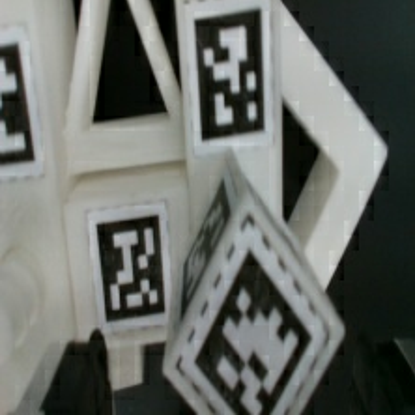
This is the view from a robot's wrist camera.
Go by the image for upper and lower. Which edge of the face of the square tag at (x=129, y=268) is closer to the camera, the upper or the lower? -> the upper edge
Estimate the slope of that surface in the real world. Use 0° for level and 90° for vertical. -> 1 degree
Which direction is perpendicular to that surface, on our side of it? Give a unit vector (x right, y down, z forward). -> (0.06, 0.31, -0.95)
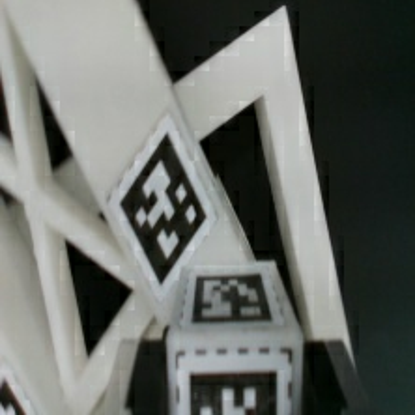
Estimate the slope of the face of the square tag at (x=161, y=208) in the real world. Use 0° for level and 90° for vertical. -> 2 degrees
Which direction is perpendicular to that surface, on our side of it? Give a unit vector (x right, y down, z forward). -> (0.03, 0.17, -0.99)
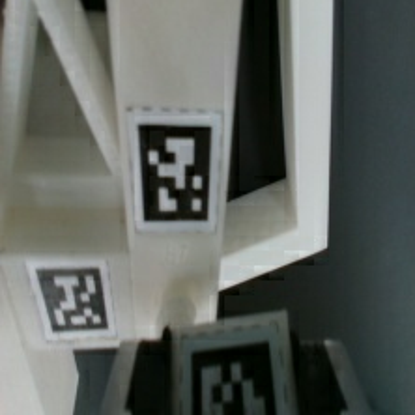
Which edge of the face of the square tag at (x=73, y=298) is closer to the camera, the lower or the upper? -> the upper edge
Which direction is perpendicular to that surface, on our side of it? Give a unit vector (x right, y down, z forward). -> (0.07, 0.69, -0.72)
